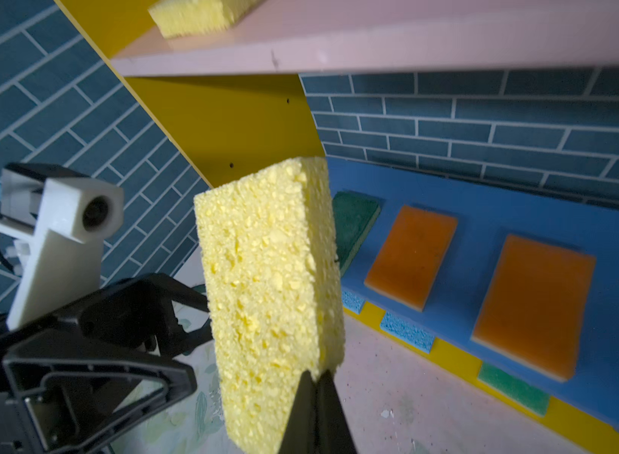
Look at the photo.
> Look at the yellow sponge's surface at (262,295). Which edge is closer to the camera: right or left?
the right edge
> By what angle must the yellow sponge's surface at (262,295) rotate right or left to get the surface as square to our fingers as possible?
turn it right by 40°
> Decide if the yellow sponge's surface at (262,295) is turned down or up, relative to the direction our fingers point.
up
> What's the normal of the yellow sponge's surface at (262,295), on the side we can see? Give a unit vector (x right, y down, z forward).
[-0.62, 0.06, -0.78]
